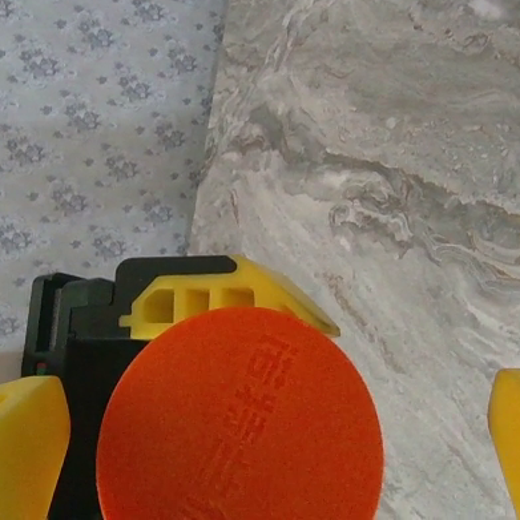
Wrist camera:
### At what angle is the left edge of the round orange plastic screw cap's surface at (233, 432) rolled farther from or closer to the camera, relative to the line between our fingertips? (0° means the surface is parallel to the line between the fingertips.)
0 degrees.

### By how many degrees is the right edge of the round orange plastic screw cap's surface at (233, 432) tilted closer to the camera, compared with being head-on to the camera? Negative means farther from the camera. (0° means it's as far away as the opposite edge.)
5

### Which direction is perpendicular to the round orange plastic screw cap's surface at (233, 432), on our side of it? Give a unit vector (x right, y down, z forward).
[-0.03, -0.19, -0.98]

